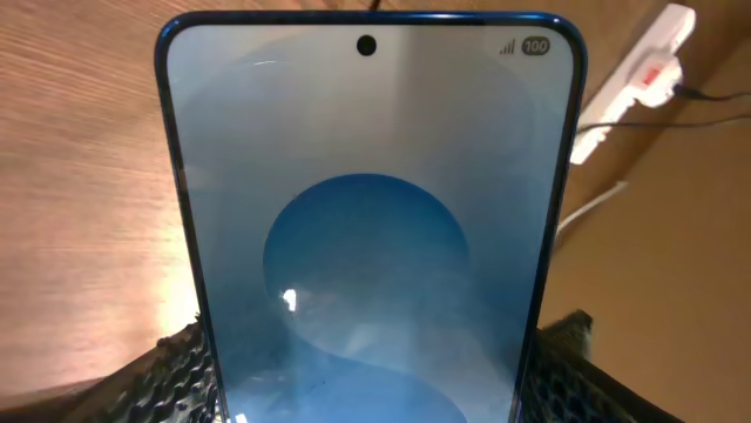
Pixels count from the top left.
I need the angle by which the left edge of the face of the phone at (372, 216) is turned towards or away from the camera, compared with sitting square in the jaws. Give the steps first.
Normal (right, down, forward): x=-0.01, y=0.32, z=-0.95
Line between the fingertips: x=1.00, y=0.01, z=0.00
Result: 0 degrees.
